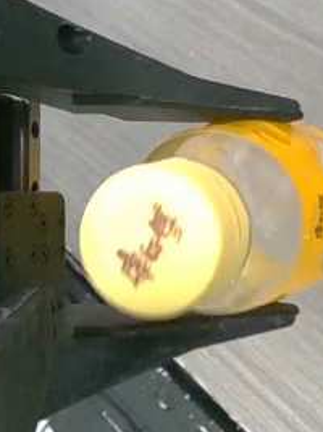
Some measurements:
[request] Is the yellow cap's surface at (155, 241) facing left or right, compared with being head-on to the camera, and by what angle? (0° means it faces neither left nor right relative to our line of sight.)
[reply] 25 degrees left
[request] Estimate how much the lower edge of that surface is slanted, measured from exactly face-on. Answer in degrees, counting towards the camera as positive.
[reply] -7
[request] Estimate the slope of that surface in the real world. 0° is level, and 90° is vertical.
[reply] 18 degrees
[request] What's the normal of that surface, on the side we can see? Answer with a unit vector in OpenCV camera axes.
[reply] (-0.41, 0.07, -0.91)
